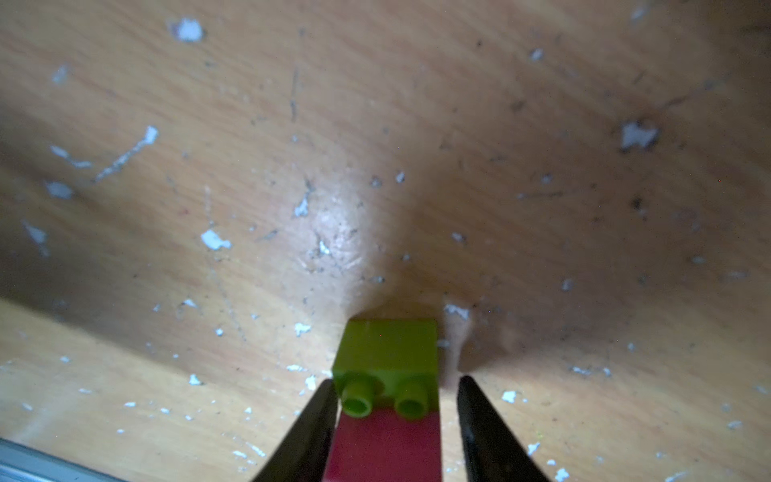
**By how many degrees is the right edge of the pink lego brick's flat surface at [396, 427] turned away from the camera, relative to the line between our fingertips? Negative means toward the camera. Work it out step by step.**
Normal (right, down, forward): (-0.04, -0.76, -0.65)
Line between the fingertips: (1.00, 0.01, -0.02)
Result: -2

